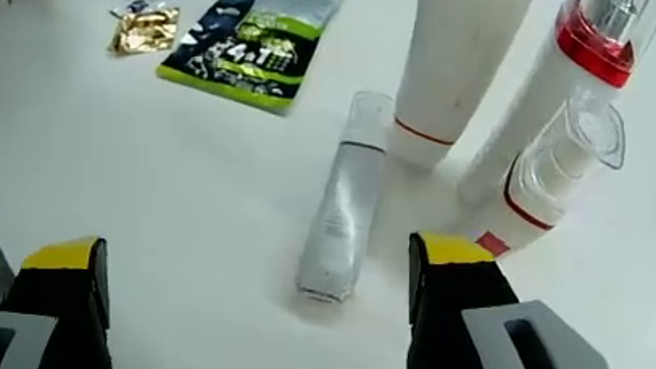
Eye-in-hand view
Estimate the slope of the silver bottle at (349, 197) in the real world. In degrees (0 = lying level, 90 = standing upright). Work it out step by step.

Ends: upper (371, 92); lower (320, 300)
Axis, lower to upper (right, down, forward): [0.23, -0.86, 0.44]
Up: [0.07, -0.43, -0.90]
Result: 1°

